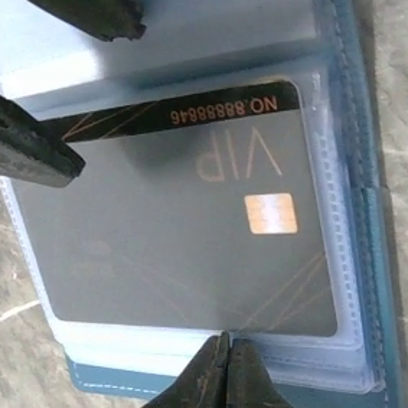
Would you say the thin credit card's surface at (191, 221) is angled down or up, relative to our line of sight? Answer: Down
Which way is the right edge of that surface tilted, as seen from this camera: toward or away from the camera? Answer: Toward
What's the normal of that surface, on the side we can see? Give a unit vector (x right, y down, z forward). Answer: [-0.52, 0.30, -0.80]
